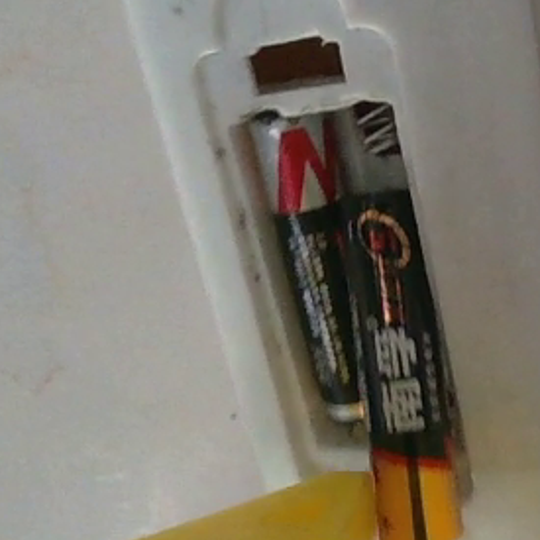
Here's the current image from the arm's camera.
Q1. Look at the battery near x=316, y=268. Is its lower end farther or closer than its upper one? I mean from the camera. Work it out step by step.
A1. Ends: lower x=344, y=423; upper x=288, y=112
Axis, upper to lower (right, down, forward): [0.19, 0.92, 0.34]
Result: farther

